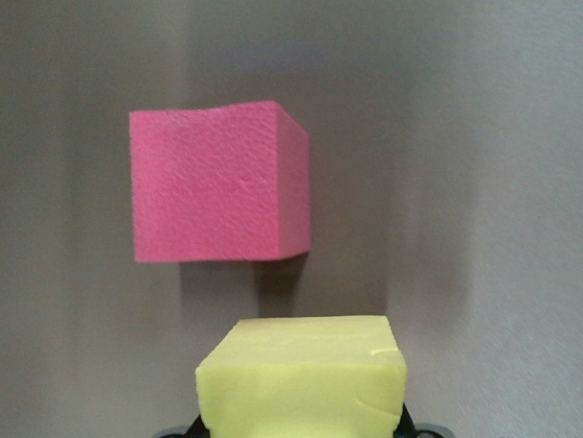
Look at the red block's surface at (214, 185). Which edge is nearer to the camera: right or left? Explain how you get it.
Normal (right, down, forward): [-0.24, -0.06, -0.97]
Result: The right edge
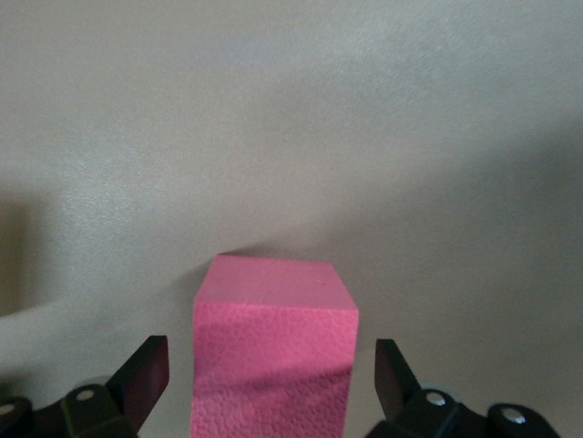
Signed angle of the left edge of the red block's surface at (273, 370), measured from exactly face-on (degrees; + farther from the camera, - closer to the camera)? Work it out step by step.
Normal (right, down, forward): [0.08, 0.16, -0.98]
Result: -2
